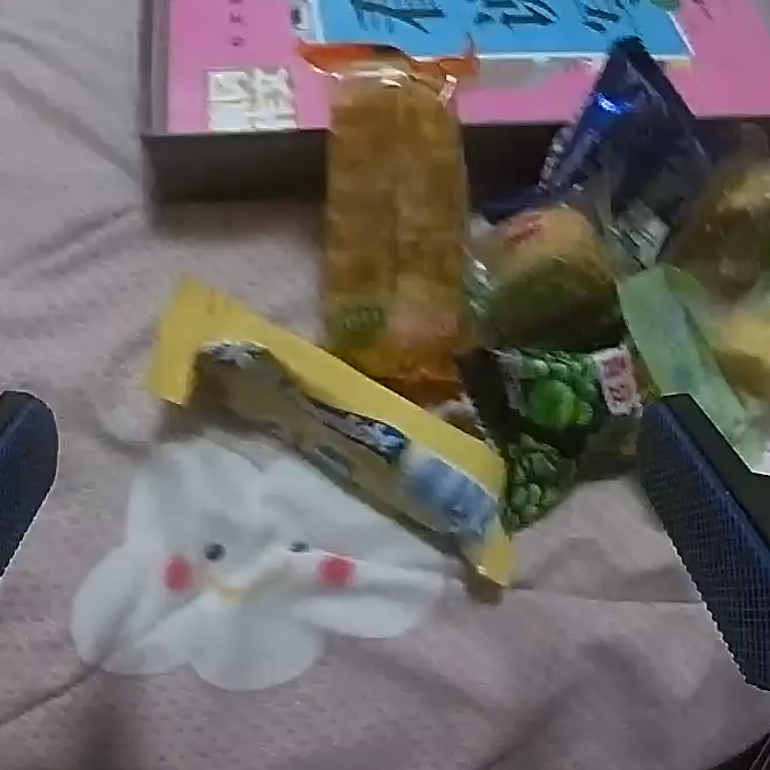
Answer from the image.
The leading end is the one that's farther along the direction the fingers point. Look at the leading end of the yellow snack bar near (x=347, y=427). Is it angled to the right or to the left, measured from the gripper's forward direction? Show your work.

Ends: left (x=163, y=308); right (x=537, y=535)
Axis, right to left (right, down, forward): (-0.85, -0.52, -0.06)
Fingers: (-0.05, -0.51, 0.86)
Result: left

